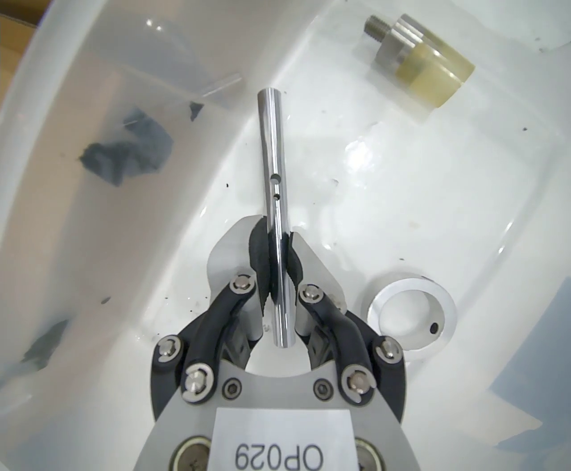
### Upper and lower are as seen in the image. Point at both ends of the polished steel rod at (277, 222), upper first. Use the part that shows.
(269, 88) and (285, 347)

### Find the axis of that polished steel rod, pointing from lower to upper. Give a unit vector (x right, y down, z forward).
[-0.06, -0.99, -0.11]

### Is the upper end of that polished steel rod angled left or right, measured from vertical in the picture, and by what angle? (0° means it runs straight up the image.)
left by 3°

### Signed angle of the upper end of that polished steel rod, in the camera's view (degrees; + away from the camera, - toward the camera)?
-4

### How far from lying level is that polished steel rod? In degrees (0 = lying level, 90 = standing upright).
2°

